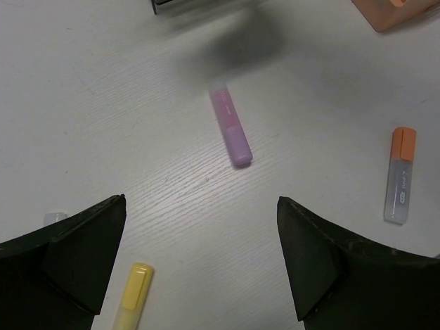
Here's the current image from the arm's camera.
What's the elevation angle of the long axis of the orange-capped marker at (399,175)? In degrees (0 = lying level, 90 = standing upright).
4°
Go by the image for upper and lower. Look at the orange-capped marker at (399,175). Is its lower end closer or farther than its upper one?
Closer
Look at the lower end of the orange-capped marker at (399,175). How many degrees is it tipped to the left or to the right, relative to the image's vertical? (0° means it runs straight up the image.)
5° left
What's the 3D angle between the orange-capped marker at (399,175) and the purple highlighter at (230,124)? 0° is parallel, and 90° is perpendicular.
30°
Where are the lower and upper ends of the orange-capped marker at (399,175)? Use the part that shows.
(395,223) and (404,127)
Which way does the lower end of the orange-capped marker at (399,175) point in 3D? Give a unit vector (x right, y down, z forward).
[-0.22, 0.95, -0.22]
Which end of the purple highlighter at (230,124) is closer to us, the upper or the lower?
Lower
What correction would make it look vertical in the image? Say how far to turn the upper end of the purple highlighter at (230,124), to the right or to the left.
Turn it 19° right
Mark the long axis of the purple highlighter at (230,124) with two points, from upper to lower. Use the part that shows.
(215,82) and (244,166)
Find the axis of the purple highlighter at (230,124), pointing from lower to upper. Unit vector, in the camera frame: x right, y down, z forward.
[-0.28, -0.91, 0.31]
